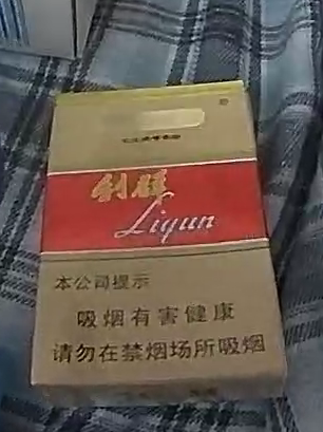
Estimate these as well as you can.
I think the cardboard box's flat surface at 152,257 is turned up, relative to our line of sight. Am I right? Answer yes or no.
yes

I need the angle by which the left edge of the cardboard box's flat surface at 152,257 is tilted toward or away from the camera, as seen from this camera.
7° away from the camera

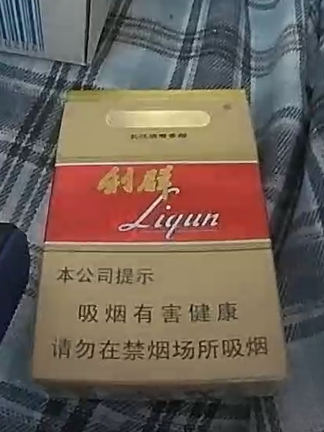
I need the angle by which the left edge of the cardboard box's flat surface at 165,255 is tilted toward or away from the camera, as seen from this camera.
0°

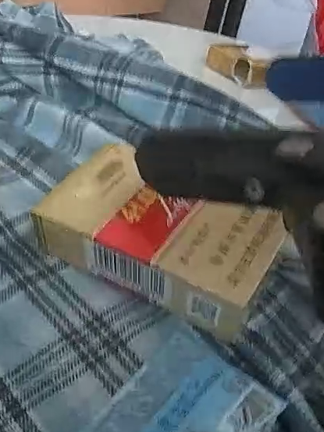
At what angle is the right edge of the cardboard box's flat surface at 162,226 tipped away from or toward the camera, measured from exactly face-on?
2° away from the camera

